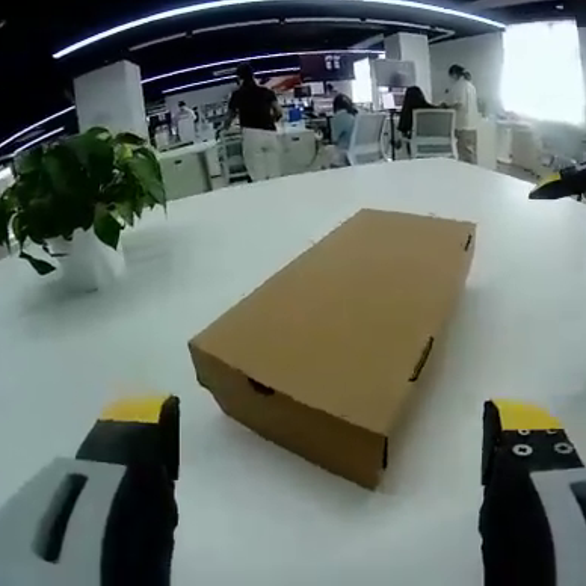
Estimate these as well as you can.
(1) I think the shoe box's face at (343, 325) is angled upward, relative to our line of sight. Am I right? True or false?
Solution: true
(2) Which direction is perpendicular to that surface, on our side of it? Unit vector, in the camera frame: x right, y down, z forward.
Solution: (-0.15, -0.83, -0.54)
